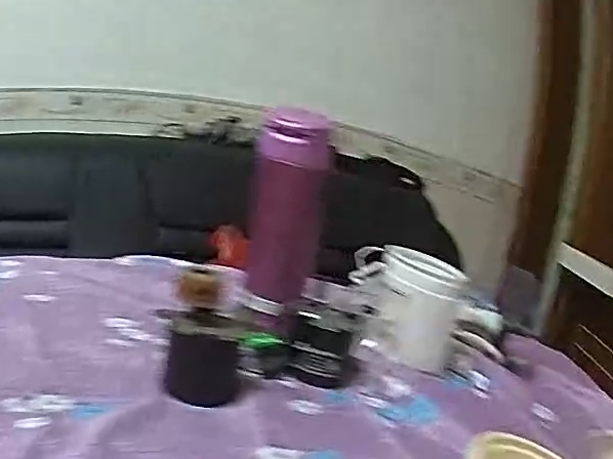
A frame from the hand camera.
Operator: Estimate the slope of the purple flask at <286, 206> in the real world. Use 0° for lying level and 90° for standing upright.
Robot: 86°
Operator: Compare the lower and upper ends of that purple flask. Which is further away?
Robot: The lower end
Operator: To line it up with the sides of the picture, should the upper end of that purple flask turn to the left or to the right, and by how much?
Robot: Turn it to the left by 5°
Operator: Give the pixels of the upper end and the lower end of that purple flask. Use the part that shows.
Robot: <292, 107> and <276, 307>
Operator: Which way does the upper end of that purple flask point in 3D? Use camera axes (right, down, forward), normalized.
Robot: [0.16, -0.97, -0.18]
